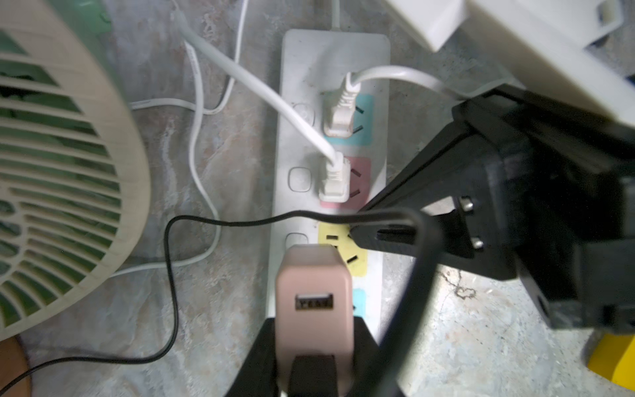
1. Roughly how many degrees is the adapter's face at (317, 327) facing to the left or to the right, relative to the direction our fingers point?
4° to the right
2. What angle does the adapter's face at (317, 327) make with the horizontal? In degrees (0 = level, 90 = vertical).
3°
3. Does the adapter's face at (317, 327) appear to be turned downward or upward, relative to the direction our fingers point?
Upward
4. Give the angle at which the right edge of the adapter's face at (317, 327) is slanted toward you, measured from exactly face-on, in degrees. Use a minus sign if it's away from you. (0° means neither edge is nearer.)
-4
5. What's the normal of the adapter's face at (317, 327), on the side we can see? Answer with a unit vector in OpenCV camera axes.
(0.07, -0.09, -0.99)
